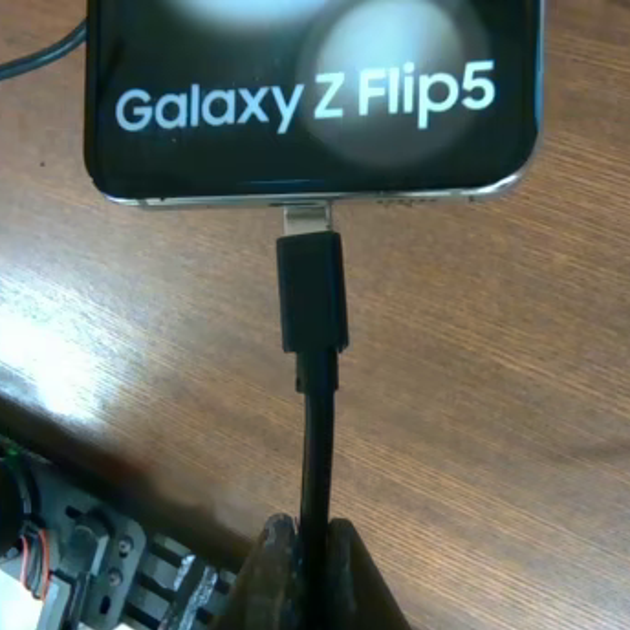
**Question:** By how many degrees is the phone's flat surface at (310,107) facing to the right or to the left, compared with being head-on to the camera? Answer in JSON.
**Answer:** {"direction": "left", "degrees": 11}

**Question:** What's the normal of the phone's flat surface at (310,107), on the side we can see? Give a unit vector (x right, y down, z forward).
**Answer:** [-0.18, 0.00, -0.98]

